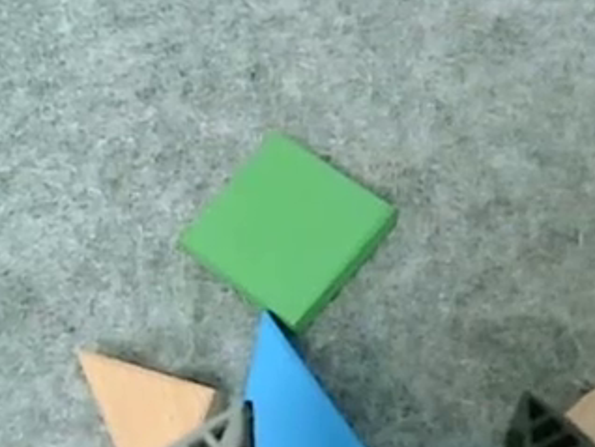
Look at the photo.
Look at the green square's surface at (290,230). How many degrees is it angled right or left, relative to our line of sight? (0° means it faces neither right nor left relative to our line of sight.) 11 degrees left
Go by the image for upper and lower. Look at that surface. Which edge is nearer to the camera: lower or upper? the lower edge
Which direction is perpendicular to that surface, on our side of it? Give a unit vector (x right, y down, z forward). [-0.17, -0.40, -0.90]
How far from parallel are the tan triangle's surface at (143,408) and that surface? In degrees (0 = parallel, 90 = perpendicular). 7 degrees
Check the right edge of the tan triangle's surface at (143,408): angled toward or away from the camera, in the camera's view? toward the camera
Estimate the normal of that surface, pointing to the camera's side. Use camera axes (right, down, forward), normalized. [-0.22, -0.29, -0.93]
